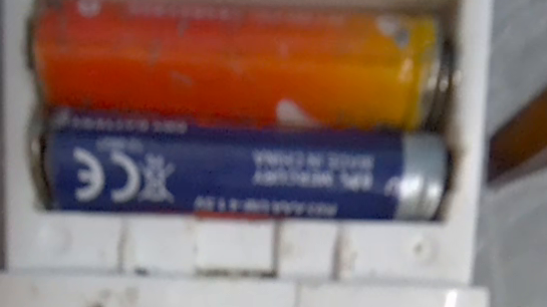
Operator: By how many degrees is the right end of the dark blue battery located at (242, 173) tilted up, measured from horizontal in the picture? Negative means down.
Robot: -3
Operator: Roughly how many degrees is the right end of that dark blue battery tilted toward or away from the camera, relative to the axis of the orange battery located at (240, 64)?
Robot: Away by 2°.
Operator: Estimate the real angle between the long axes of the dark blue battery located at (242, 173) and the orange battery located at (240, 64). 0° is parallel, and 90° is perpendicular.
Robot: 3°.
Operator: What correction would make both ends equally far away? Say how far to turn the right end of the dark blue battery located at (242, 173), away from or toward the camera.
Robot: 0°.
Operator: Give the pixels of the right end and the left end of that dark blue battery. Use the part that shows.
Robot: (445, 185) and (40, 161)
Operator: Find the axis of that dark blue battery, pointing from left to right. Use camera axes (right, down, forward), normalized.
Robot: (1.00, 0.07, 0.04)
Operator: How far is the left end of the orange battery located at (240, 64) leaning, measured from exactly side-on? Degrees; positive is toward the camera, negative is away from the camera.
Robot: -3
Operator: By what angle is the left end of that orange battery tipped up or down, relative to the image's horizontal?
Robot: Up by 5°.
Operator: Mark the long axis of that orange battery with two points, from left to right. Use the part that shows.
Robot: (30, 44) and (449, 84)
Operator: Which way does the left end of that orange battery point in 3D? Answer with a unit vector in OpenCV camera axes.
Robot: (-0.99, -0.10, -0.01)
